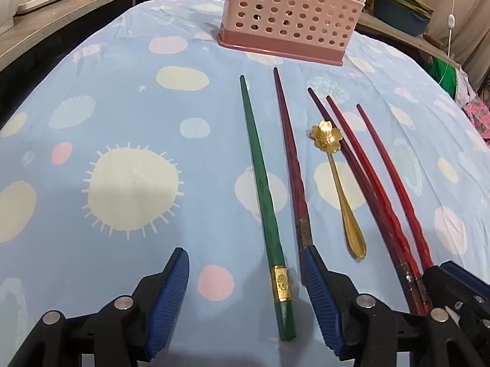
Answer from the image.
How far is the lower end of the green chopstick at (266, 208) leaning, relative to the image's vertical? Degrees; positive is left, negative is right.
-10
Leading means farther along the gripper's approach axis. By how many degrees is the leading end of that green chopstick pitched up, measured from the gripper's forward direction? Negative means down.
36
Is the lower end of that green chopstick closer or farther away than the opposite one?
Closer
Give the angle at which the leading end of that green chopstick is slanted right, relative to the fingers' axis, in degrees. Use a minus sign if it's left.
-7
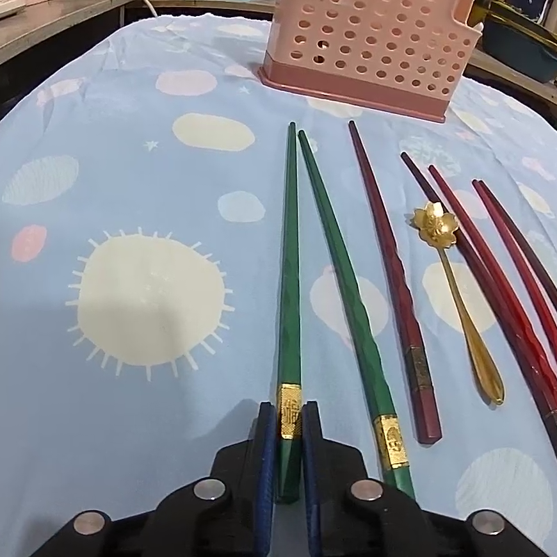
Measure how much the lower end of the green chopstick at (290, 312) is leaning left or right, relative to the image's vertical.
0°
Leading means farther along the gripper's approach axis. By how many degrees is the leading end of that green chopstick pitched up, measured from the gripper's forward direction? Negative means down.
37
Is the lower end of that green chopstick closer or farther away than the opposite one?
Closer
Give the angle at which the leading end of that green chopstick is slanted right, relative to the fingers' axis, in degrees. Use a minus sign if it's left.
1
